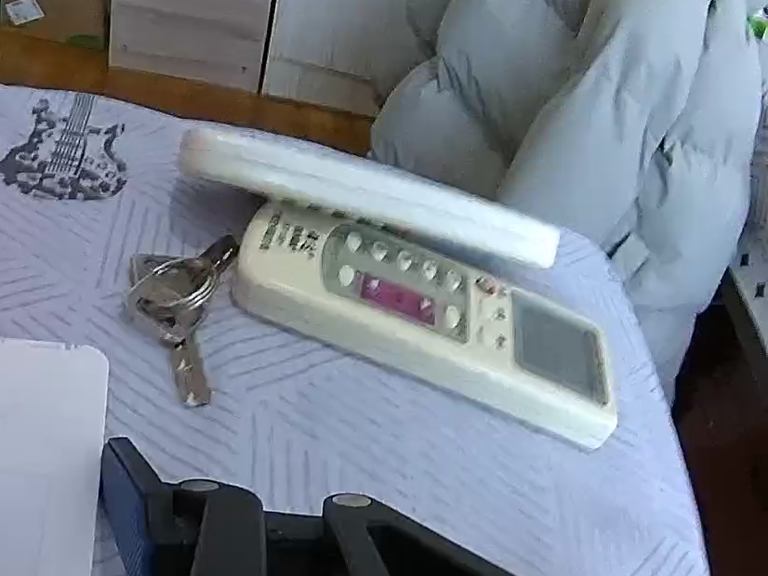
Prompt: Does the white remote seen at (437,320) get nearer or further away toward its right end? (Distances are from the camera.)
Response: further away

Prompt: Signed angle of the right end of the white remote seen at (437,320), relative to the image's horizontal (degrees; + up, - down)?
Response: -24

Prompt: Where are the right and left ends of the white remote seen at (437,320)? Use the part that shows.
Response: (622,409) and (242,240)

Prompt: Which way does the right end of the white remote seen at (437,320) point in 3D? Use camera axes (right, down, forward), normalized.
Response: (0.92, 0.37, 0.12)

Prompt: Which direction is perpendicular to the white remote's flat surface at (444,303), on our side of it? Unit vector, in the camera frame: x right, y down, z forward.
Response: (0.36, -0.69, -0.62)

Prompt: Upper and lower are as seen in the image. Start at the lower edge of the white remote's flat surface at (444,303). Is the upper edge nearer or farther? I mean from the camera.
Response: farther

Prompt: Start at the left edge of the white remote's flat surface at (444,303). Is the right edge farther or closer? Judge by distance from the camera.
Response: farther

